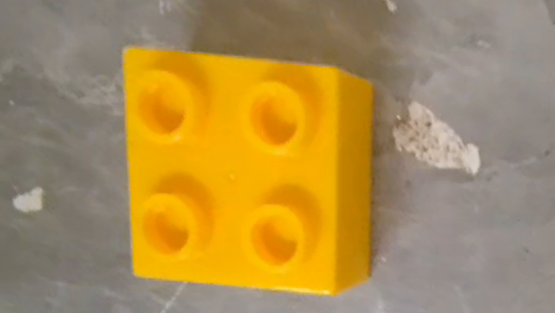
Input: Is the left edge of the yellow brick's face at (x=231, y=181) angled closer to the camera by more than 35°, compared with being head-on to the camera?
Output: no
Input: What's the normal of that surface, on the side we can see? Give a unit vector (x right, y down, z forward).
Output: [-0.34, -0.03, -0.94]
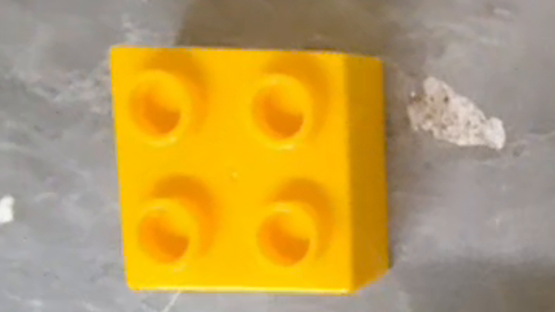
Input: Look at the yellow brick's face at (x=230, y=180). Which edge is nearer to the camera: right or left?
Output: right
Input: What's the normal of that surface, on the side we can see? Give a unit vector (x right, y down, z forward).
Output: [-0.28, 0.06, -0.96]
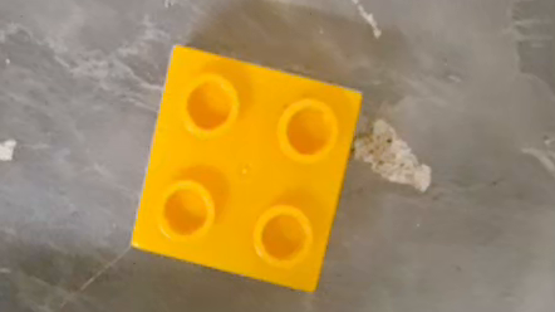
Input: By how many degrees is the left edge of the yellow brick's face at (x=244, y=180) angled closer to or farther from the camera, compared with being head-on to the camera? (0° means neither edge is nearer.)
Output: 3° closer
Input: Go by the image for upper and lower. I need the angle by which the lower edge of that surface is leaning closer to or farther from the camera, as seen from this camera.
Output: 2° farther
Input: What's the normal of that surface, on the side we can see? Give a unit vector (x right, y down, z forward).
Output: [0.10, 0.01, -1.00]
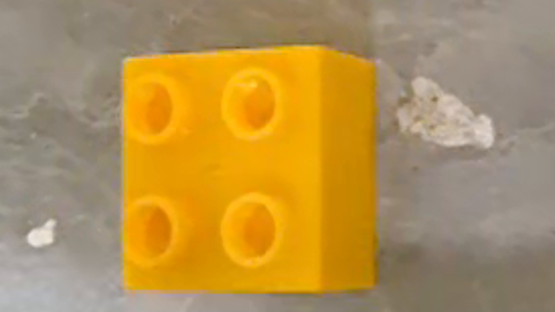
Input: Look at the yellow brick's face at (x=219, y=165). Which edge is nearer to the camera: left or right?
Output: right
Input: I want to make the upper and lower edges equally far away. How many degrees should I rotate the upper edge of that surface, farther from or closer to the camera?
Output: turn it 4° farther from the camera
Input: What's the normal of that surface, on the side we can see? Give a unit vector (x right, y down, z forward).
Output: [-0.28, 0.06, -0.96]
